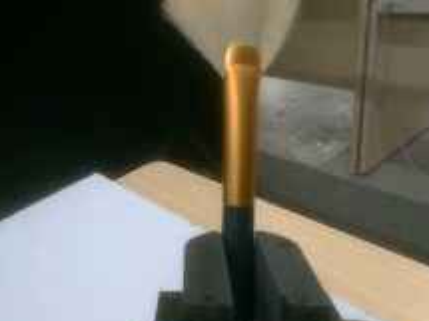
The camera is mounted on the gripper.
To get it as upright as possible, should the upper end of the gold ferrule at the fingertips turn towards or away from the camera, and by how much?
Turn it towards the camera by 23°.
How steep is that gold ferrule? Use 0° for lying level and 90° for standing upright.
66°.
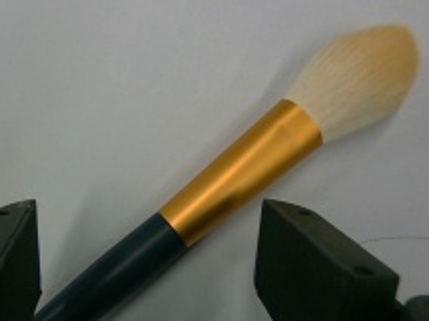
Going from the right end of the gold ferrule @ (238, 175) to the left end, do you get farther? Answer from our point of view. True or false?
False.
